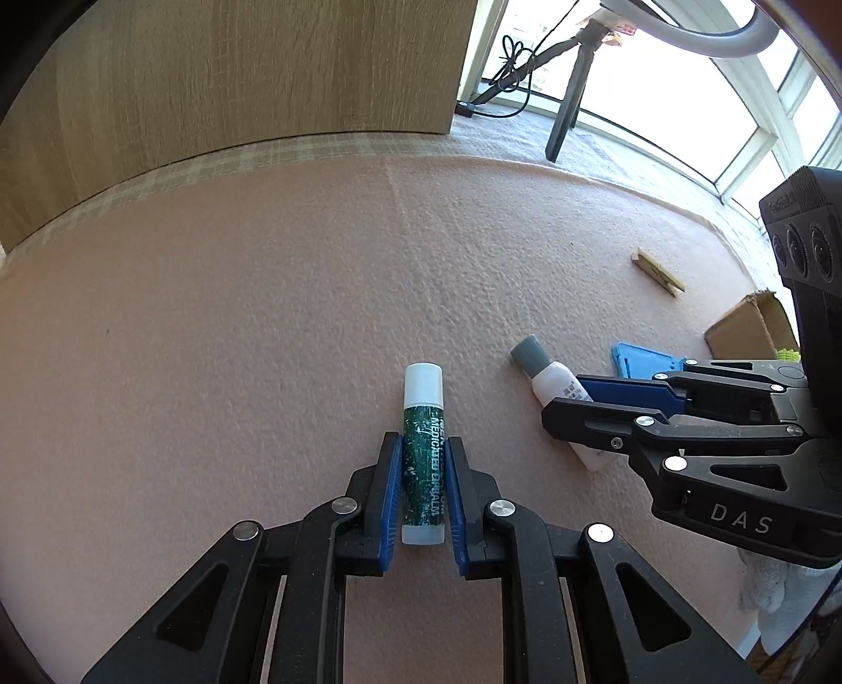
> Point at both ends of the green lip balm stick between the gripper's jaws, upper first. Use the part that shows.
(424, 362) and (420, 545)
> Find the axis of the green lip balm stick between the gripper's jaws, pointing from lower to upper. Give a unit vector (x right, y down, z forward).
x=0.02, y=-0.87, z=0.49
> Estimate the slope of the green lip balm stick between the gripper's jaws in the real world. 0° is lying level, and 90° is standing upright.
1°.
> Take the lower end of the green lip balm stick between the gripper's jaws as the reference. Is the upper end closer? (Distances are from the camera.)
No.
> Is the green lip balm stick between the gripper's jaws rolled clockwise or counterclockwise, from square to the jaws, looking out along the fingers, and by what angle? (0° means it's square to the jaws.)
2° clockwise.
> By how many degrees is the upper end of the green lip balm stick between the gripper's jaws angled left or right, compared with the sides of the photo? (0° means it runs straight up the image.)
1° right.
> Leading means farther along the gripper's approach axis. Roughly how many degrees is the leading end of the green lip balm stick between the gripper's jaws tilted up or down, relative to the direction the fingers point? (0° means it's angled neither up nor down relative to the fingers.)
48° up.
